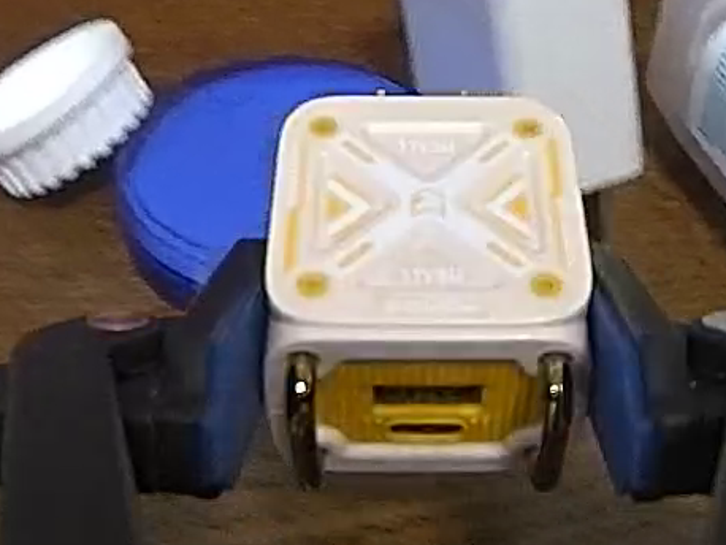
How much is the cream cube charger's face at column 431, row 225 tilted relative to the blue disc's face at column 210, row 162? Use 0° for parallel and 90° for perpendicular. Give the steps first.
Normal (right, down, forward): (-0.03, -0.62, -0.78)
Other normal: (-0.07, -0.69, -0.72)
Result: 6°
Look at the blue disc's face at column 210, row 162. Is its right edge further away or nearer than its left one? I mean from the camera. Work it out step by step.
Normal (right, down, forward): (-0.07, -0.69, -0.72)
Result: Nearer
